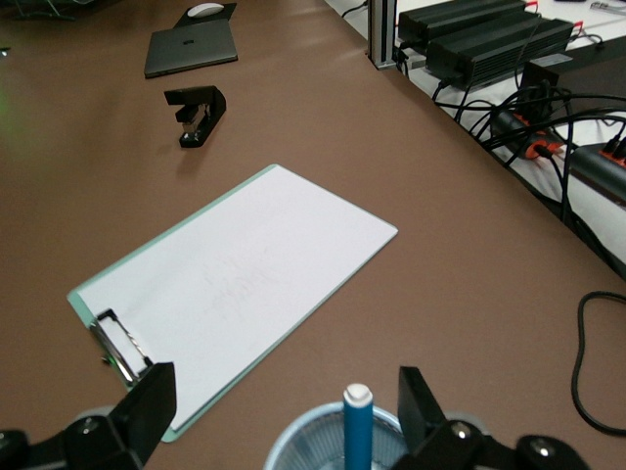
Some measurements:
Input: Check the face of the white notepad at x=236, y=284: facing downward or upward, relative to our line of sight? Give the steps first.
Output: Normal (right, down, forward): (-0.10, -0.70, -0.70)
Result: up
